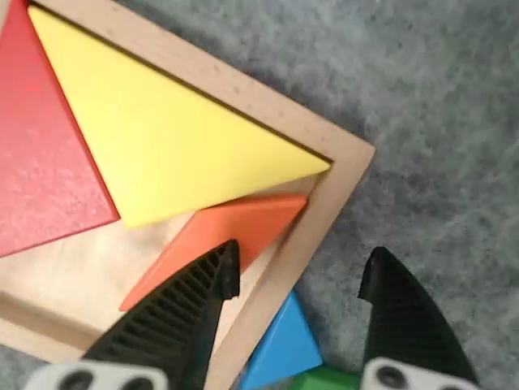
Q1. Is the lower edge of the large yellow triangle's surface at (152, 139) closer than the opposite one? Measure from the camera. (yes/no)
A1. No

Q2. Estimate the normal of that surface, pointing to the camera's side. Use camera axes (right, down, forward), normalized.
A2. (0.08, 0.31, -0.95)

